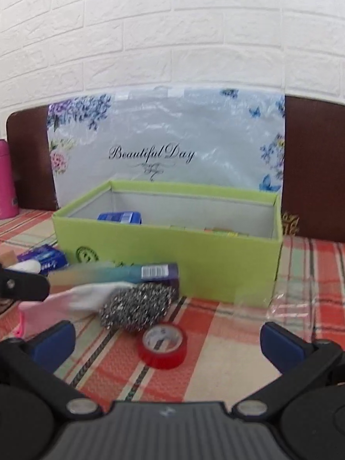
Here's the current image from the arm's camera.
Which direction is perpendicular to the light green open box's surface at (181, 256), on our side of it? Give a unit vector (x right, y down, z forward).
x=-0.30, y=0.44, z=-0.85

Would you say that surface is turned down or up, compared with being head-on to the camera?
Down.

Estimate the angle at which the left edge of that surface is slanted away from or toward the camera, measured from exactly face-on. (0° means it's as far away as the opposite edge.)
19 degrees away.

